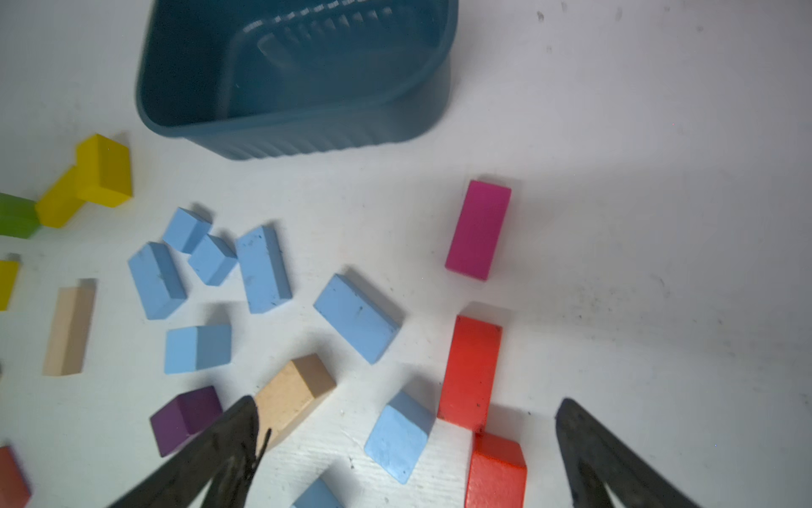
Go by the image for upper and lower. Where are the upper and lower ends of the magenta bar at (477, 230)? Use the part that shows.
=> (490, 183) and (466, 275)
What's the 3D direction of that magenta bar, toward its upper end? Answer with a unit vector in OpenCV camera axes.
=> [0.29, -0.95, 0.09]
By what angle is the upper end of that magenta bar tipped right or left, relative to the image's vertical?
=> 14 degrees right
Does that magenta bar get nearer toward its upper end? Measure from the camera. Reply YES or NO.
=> NO
